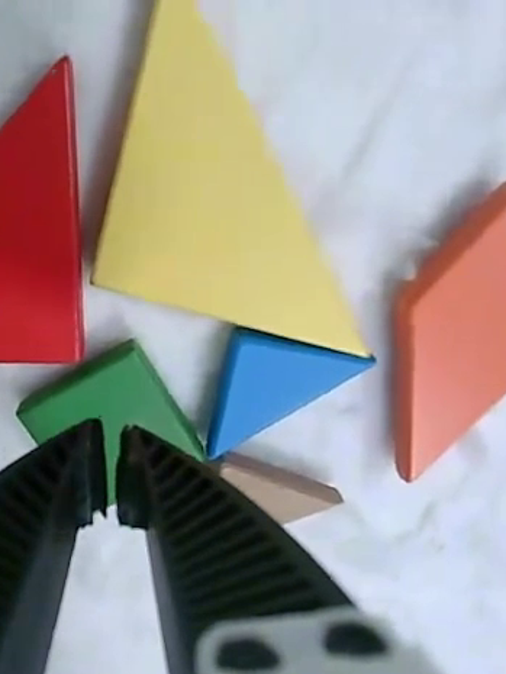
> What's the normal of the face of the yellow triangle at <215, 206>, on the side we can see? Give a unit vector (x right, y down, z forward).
(0.16, 0.31, -0.94)
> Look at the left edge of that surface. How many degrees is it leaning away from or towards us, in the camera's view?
towards by 6°
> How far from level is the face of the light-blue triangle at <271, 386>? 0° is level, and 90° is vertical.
1°
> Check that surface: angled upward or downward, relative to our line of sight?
down
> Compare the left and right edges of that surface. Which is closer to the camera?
left
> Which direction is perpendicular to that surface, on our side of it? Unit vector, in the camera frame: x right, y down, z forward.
(0.15, 0.34, -0.93)
